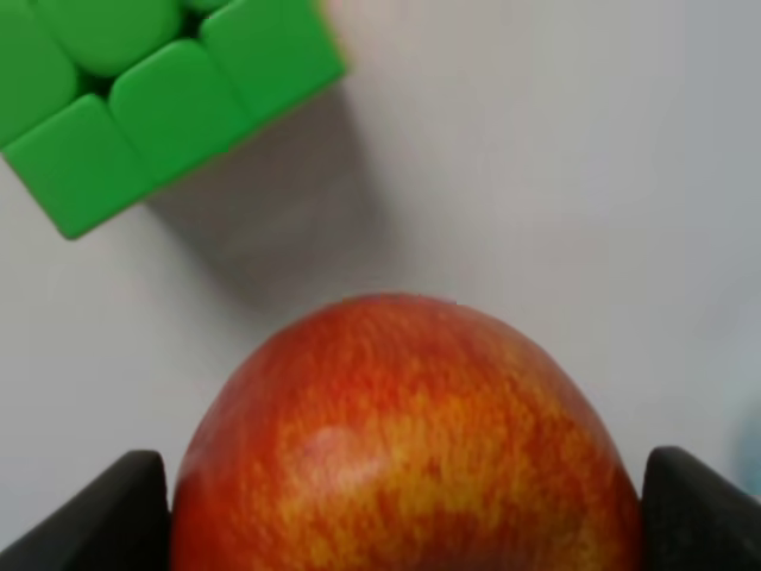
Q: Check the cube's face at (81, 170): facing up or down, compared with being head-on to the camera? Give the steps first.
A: Normal (right, down, forward): x=0.10, y=0.38, z=-0.92
Result: Down
